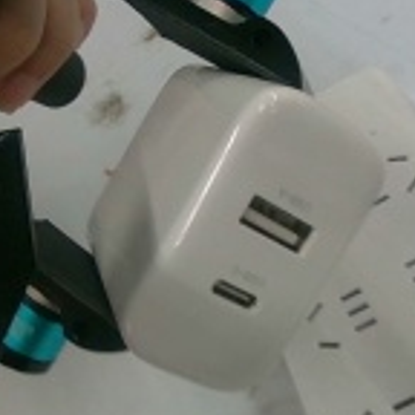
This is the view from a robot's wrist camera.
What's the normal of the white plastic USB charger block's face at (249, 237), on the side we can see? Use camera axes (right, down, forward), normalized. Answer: x=0.15, y=0.22, z=-0.96
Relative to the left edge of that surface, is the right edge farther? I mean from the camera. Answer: yes
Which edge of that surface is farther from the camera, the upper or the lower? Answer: lower
